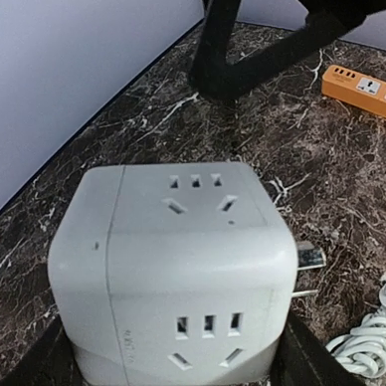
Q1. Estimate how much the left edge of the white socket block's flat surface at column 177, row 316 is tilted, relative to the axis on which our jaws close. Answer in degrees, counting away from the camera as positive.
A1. -2

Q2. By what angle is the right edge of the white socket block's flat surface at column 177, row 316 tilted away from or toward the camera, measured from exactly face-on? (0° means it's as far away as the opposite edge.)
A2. 3 degrees away from the camera

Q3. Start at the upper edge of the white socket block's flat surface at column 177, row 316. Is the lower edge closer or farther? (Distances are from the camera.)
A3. Farther

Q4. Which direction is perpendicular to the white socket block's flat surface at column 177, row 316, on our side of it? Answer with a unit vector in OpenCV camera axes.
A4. [0.09, 0.39, -0.92]

